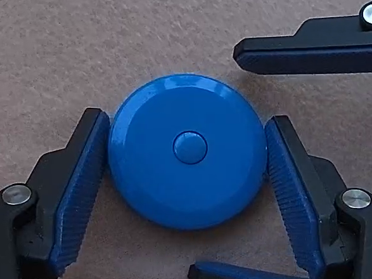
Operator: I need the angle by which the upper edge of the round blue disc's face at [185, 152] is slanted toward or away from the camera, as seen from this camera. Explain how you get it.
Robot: Normal (right, down, forward): [0.09, -0.18, -0.98]
Result: away by 8 degrees
